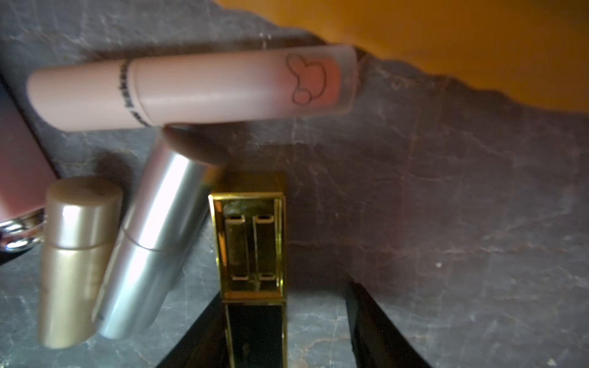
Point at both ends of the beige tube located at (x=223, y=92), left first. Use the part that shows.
(x=31, y=102) and (x=357, y=84)
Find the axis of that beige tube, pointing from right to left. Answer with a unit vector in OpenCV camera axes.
[-1.00, 0.06, -0.04]
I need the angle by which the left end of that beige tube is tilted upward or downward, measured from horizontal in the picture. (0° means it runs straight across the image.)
Down by 3 degrees.
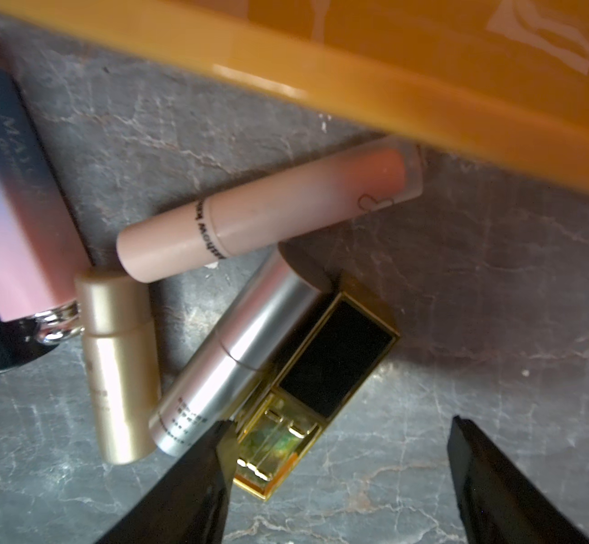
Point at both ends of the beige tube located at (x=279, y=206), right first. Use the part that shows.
(x=420, y=158) and (x=120, y=261)
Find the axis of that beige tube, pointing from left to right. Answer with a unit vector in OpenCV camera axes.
[0.94, -0.29, -0.20]
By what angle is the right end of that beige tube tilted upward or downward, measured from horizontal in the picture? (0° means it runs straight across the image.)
Up by 19 degrees.
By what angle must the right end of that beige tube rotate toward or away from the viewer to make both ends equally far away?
Turn it away from the viewer by 13 degrees.
